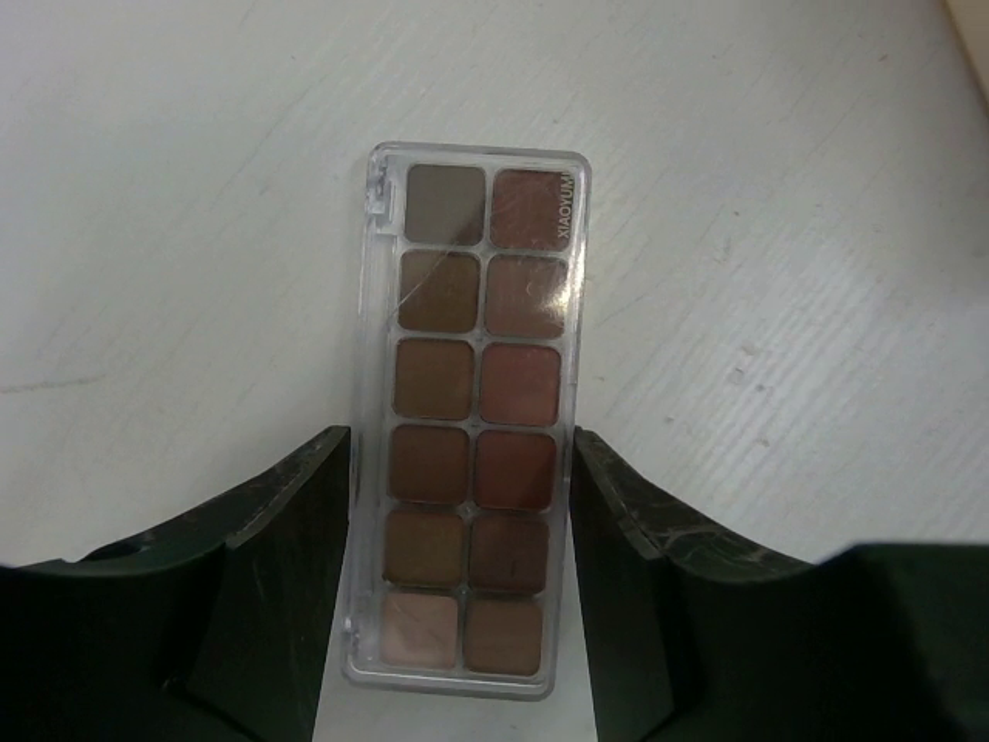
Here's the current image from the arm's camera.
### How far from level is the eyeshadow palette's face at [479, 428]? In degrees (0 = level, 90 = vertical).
3°.

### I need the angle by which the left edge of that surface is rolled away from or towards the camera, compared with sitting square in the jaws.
0°.

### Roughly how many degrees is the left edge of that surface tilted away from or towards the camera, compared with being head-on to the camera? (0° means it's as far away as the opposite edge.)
Away from the camera by 1°.

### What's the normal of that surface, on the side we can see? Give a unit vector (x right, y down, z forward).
(0.00, 0.00, -1.00)

